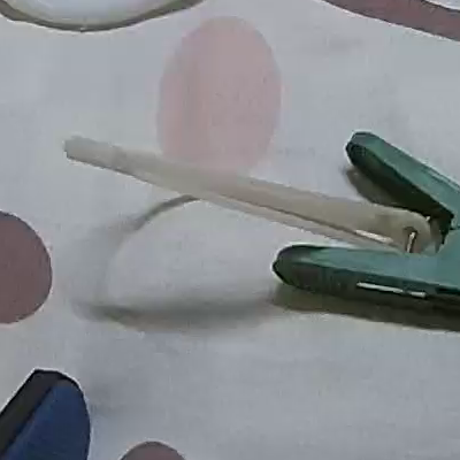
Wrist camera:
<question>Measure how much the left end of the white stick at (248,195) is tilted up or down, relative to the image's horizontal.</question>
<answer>14 degrees up</answer>
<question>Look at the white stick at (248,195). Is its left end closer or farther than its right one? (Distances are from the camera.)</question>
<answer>Farther</answer>
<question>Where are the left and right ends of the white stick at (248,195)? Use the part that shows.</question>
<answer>(64,146) and (435,241)</answer>
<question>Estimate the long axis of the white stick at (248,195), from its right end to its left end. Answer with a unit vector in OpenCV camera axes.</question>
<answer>[-0.91, -0.25, 0.34]</answer>
